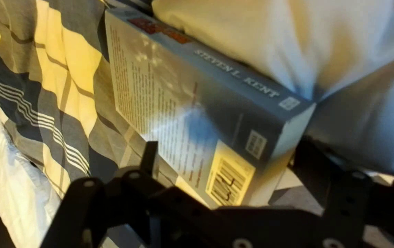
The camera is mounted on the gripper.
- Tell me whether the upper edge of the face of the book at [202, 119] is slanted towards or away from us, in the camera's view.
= Towards us
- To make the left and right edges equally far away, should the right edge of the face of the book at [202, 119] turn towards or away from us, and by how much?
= Turn it away from us by 49°
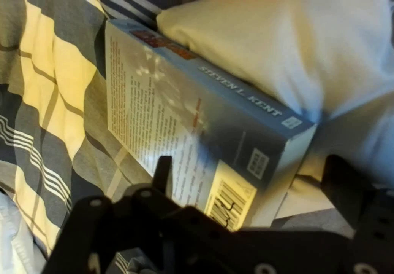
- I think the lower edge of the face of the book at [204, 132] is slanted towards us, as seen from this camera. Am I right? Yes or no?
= No
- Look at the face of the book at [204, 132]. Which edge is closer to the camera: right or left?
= The right edge
